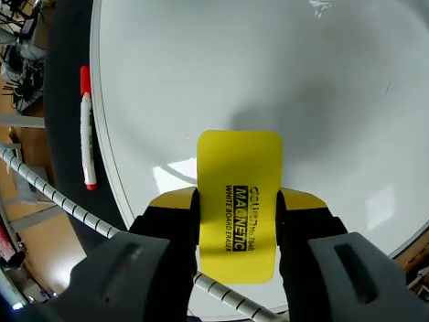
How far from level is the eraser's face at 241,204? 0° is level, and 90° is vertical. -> 9 degrees.
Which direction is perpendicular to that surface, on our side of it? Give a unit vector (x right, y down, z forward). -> x=-0.08, y=0.03, z=-1.00
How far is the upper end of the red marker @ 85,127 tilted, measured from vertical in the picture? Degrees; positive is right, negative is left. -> -2
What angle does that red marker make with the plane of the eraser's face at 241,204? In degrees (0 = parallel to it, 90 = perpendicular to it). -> 7 degrees.
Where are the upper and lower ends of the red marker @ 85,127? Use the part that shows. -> 88,65 and 92,189
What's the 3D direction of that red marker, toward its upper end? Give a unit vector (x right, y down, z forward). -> x=-0.09, y=-0.98, z=-0.15
